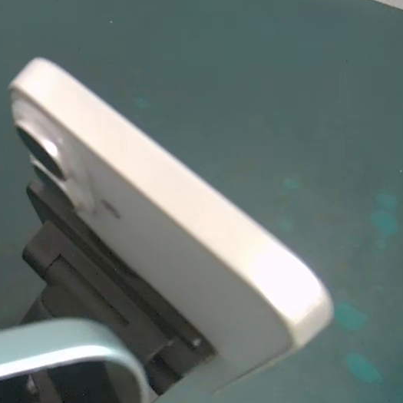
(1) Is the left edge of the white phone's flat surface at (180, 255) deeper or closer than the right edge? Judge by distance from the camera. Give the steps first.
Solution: Normal (right, down, forward): [-0.65, 0.68, -0.34]
Result: Deeper.
